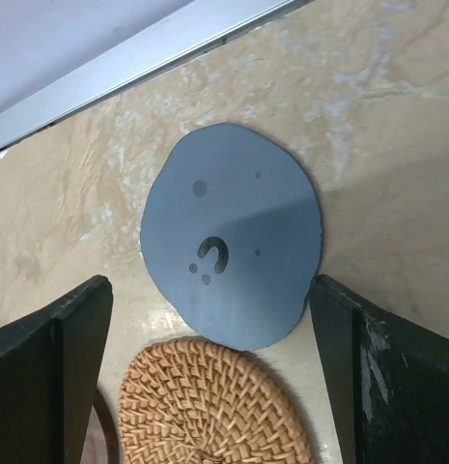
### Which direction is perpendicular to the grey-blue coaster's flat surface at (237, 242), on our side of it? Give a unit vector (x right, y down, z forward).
(-0.47, 0.08, -0.88)

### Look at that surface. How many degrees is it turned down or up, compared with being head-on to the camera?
down by 7°

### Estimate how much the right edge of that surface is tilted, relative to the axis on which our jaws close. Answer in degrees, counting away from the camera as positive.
-29

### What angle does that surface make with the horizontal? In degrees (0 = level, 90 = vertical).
2°

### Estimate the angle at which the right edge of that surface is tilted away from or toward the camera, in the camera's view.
toward by 26°

